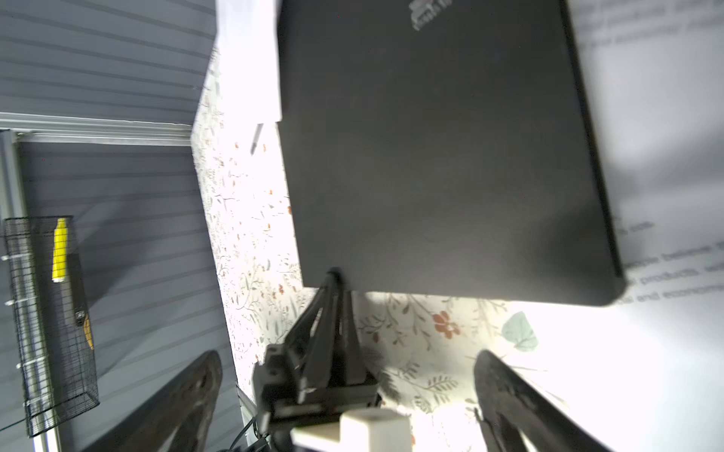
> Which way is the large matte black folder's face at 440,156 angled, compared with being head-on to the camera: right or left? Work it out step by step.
Normal (right, down, forward): [-0.72, 0.17, -0.67]
Result: Left
